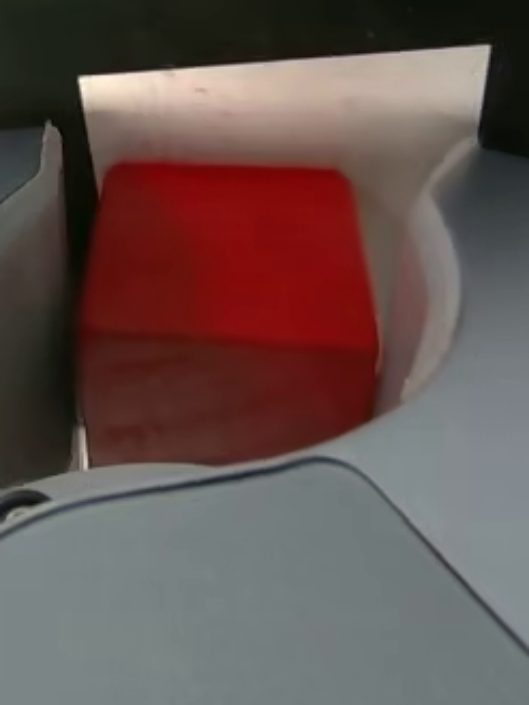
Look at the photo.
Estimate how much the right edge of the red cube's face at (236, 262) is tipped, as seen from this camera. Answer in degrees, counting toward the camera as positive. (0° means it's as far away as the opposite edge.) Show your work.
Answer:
Normal (right, down, forward): x=0.11, y=-0.66, z=-0.75
Result: -7
